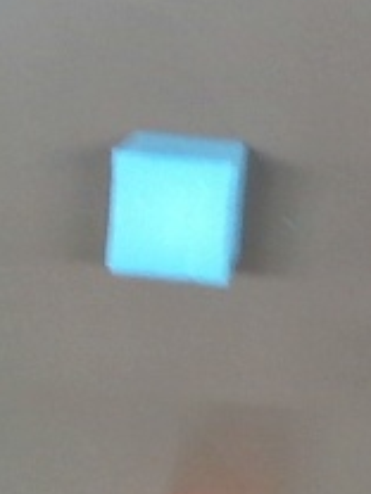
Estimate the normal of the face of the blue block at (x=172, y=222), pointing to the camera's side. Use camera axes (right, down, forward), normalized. [-0.13, 0.23, -0.96]
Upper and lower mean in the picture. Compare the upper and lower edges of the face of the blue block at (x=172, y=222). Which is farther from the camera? Lower.
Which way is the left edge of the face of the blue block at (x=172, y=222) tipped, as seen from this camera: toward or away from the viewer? Away.
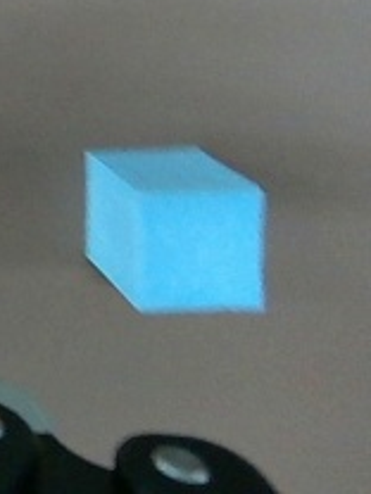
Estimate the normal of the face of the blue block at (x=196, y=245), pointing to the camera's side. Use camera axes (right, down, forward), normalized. [0.43, 0.35, -0.83]
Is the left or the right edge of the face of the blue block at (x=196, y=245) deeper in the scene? Right.
